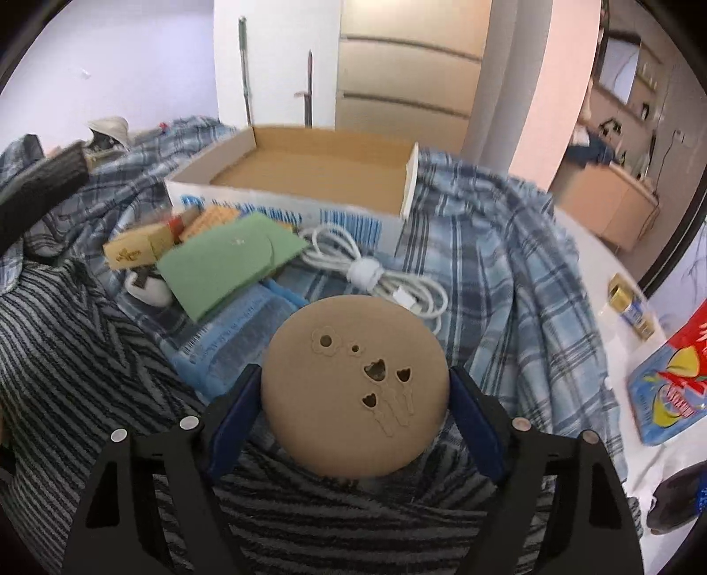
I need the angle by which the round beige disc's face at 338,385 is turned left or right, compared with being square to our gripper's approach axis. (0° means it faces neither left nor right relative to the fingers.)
0 degrees
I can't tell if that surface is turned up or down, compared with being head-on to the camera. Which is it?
Up
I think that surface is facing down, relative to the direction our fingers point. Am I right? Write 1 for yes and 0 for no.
0
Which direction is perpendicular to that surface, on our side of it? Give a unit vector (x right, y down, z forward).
(0.01, -0.52, -0.86)
